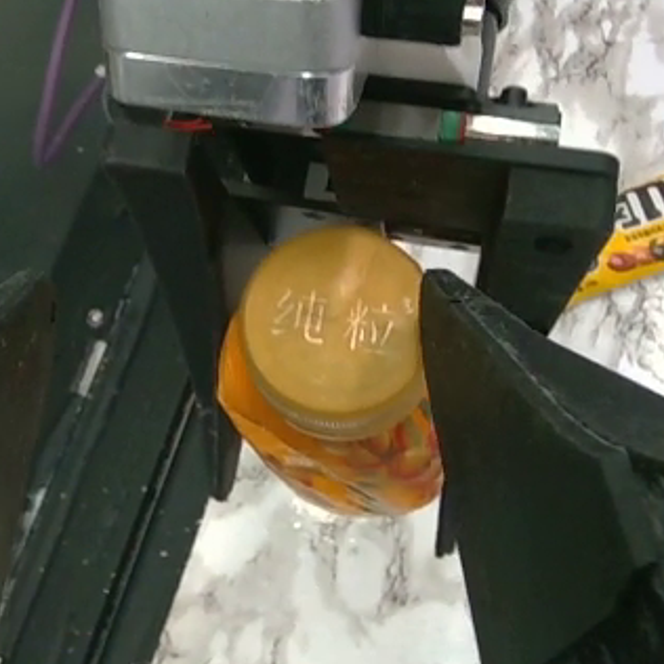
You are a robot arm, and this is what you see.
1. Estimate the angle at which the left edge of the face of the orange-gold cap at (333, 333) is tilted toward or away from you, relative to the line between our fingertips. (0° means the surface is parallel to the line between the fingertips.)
Away by 8°.
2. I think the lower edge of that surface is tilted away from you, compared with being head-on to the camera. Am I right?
No.
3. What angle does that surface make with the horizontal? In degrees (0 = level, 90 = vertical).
9°.
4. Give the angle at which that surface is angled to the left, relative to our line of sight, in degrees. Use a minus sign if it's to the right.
4
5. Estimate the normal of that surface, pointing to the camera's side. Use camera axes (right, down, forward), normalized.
x=-0.07, y=-0.26, z=-0.96
